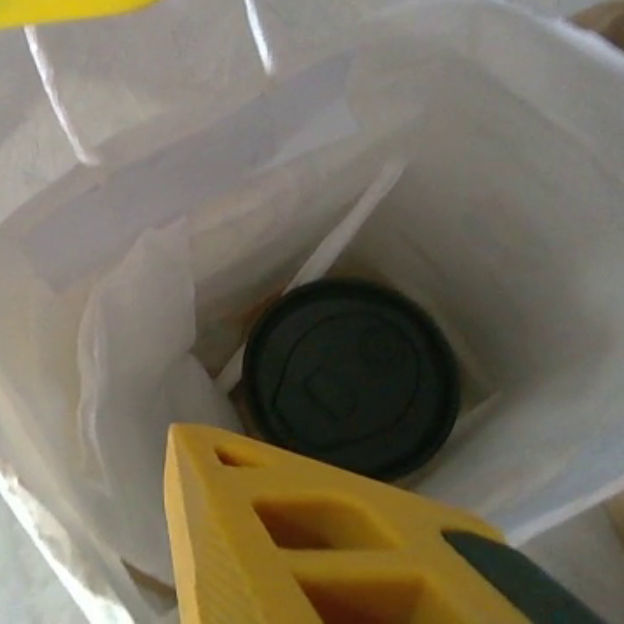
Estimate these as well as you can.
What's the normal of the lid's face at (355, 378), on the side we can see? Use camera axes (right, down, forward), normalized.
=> [-0.01, -0.04, -1.00]
